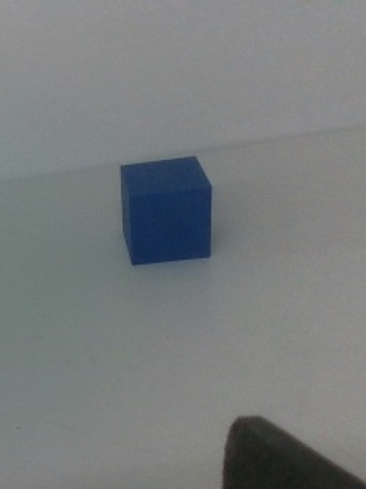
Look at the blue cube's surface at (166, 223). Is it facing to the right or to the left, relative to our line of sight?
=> Right
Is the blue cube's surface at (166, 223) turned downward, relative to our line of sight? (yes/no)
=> Yes
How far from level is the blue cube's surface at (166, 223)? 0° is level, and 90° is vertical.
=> 82°
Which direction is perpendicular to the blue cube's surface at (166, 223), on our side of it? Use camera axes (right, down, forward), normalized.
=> x=0.15, y=0.60, z=-0.78
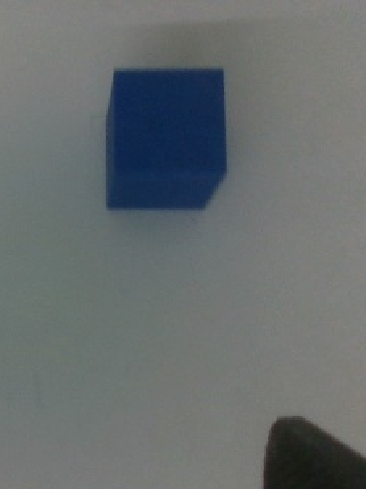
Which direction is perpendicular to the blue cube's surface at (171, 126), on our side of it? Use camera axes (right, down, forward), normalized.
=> x=0.13, y=-0.25, z=-0.96
